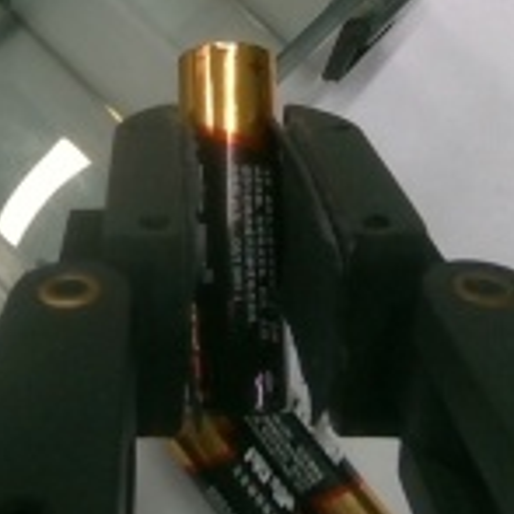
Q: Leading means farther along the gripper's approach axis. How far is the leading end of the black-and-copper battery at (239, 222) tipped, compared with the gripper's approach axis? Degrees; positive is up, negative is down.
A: 58
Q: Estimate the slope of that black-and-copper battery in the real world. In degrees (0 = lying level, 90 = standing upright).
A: 7°
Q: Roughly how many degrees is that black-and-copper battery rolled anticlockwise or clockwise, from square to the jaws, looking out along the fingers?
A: 2° anticlockwise
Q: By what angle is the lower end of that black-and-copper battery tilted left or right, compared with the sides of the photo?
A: 3° right
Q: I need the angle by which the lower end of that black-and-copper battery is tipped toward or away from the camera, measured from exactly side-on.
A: 7° toward the camera
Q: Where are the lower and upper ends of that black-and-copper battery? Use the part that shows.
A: (248, 414) and (230, 42)
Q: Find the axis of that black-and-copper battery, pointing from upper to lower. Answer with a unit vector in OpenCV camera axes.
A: (0.04, 1.00, -0.08)
